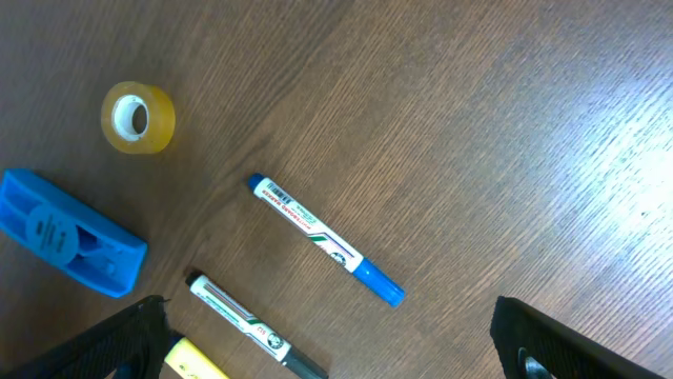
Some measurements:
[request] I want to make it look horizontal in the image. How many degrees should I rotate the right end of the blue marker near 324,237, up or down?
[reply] Turn it 40° up
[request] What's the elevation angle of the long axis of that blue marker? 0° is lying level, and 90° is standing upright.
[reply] 1°
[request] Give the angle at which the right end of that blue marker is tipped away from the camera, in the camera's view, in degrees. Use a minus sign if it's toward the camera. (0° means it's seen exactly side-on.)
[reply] -1
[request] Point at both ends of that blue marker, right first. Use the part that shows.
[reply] 401,301 and 251,176
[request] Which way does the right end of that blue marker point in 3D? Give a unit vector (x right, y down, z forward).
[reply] [0.77, 0.63, -0.08]
